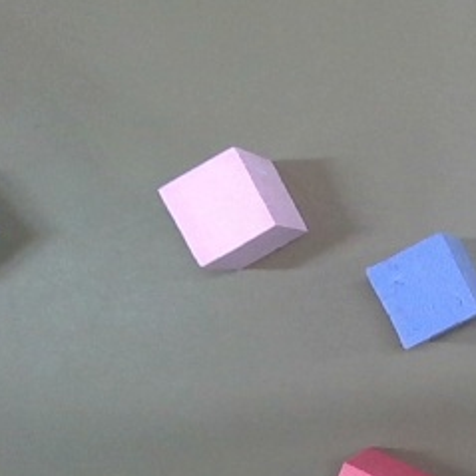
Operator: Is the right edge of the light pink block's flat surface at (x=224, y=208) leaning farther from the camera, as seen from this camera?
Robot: no
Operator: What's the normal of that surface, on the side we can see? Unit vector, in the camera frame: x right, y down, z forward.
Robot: (-0.48, -0.06, -0.88)
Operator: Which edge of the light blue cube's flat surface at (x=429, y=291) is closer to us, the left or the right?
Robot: right
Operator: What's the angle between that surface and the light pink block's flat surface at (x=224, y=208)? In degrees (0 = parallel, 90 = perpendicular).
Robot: 1°
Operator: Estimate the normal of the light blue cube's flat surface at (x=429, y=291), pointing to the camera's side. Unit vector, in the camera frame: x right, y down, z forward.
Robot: (-0.48, -0.04, -0.88)
